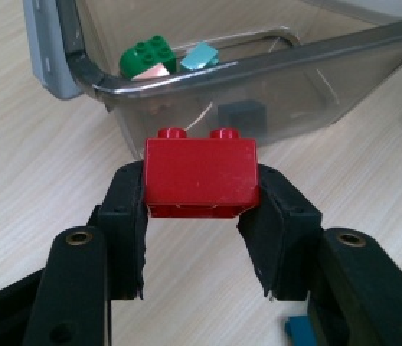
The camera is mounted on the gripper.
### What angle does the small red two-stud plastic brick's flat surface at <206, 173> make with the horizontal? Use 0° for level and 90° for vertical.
10°

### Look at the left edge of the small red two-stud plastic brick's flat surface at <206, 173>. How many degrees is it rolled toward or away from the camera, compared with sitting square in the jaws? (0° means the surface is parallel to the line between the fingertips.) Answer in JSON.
{"direction": "away", "degrees": 1}

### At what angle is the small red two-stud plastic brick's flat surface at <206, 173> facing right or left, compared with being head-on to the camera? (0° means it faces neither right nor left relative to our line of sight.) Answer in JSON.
{"direction": "right", "degrees": 6}

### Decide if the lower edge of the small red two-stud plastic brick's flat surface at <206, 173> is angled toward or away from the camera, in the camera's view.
toward

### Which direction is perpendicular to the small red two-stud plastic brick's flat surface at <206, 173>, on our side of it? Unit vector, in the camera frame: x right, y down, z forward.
(0.08, -0.24, -0.97)

